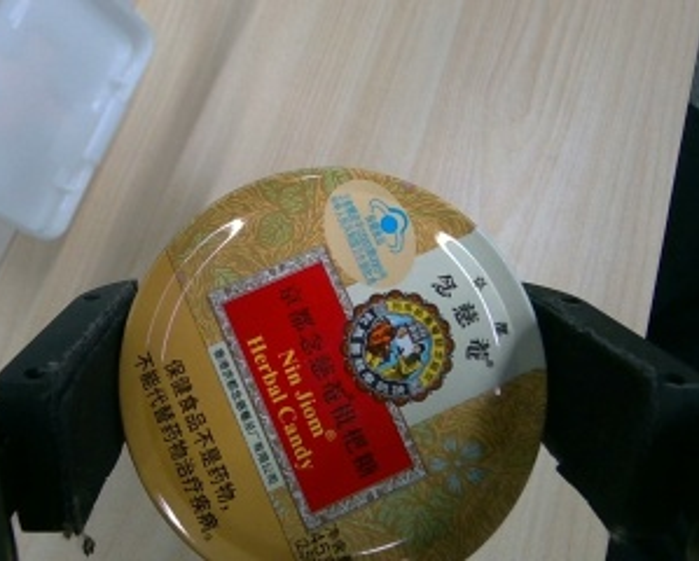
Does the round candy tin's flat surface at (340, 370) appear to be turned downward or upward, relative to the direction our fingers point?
Up.

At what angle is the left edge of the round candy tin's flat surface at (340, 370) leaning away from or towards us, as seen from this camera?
Towards by 7 deg.

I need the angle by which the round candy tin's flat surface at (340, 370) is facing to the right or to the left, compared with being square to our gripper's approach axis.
0 deg.

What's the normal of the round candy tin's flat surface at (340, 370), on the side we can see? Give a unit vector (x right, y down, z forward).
(0.15, -0.10, -0.98)

